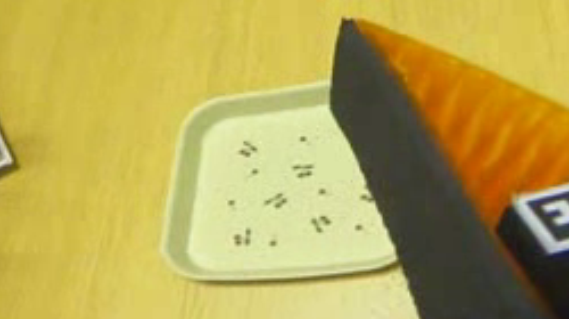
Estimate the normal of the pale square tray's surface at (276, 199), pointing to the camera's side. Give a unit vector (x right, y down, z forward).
(-0.30, -0.39, -0.87)

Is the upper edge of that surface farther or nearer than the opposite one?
Farther

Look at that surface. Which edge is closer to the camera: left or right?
Right

